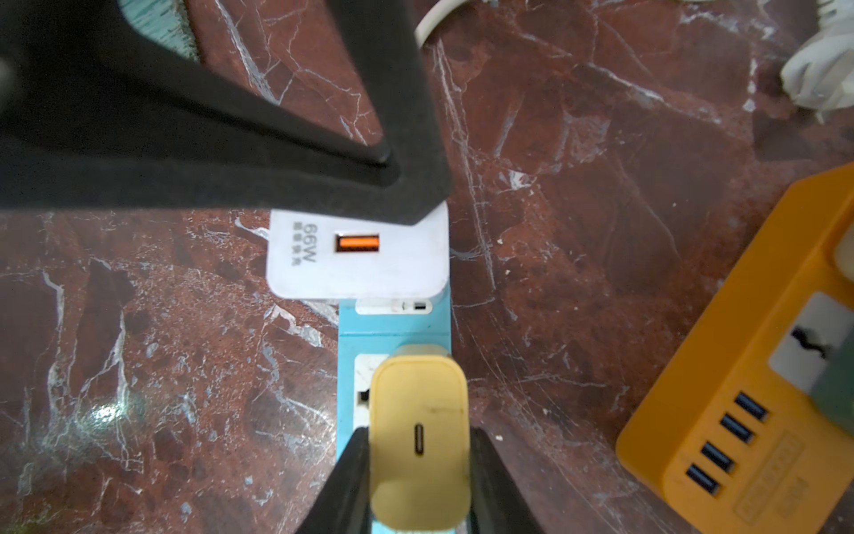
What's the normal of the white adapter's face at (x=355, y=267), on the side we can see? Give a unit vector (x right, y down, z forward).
x=-0.03, y=-0.14, z=-0.99
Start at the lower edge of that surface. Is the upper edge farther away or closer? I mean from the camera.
farther away
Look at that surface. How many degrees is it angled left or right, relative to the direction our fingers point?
4 degrees left
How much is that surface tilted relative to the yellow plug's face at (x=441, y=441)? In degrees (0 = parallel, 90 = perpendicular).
3 degrees
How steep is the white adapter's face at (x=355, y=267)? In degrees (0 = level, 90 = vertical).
3 degrees
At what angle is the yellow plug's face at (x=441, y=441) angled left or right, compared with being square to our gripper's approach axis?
3 degrees left
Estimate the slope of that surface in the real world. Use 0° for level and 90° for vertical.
5 degrees
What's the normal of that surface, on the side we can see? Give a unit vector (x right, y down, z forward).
x=-0.01, y=-0.18, z=-0.98
